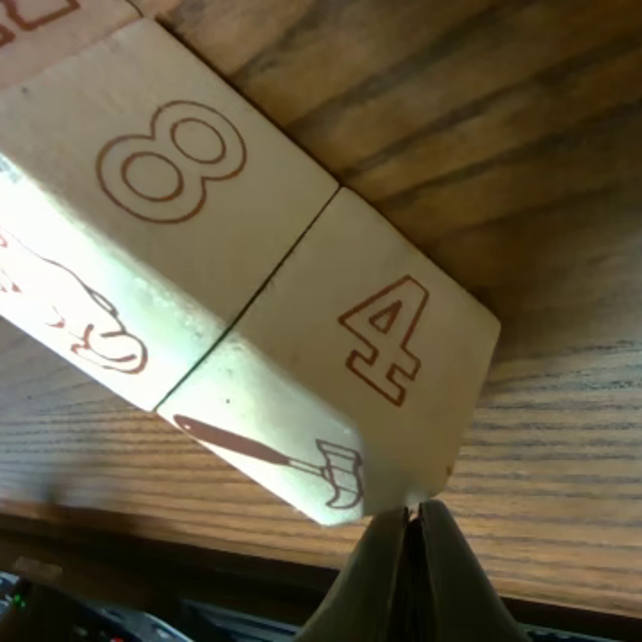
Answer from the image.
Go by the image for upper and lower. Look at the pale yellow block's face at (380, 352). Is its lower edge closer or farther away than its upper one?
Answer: Closer
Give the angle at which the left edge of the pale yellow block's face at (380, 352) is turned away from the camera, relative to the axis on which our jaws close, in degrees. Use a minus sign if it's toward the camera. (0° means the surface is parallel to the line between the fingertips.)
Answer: -33
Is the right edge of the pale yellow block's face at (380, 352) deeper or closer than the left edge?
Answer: Deeper
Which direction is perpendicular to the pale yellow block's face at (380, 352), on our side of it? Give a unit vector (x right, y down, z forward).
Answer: [0.41, -0.25, -0.88]
